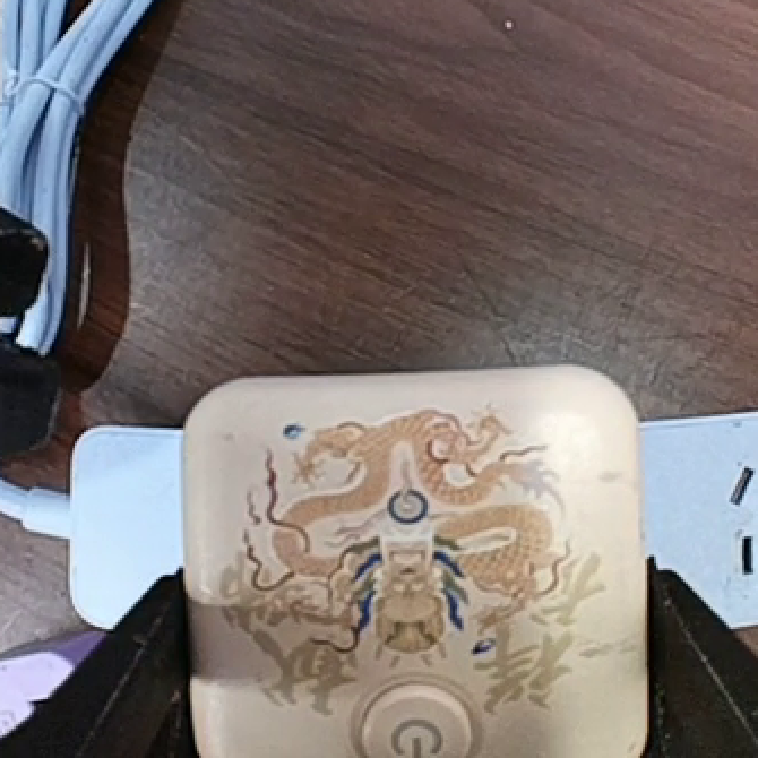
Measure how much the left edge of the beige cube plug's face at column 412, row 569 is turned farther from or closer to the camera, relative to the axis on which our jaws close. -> 2 degrees farther from the camera
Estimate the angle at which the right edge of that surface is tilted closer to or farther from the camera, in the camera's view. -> 2 degrees closer to the camera
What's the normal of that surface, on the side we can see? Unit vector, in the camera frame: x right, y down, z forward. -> (-0.08, -0.07, -0.99)
